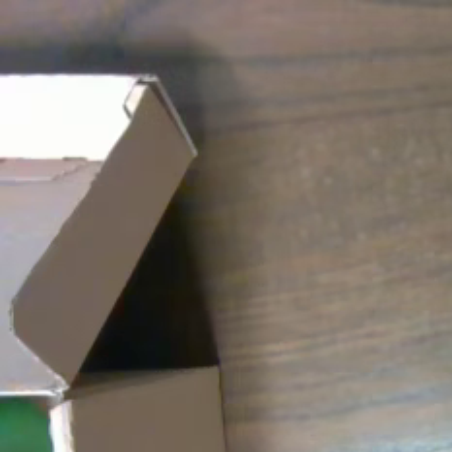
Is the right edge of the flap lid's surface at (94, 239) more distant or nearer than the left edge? more distant
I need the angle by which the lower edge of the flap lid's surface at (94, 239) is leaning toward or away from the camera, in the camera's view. toward by 4 deg
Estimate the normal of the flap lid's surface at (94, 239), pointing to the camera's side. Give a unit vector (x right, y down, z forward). (0.93, -0.03, -0.35)
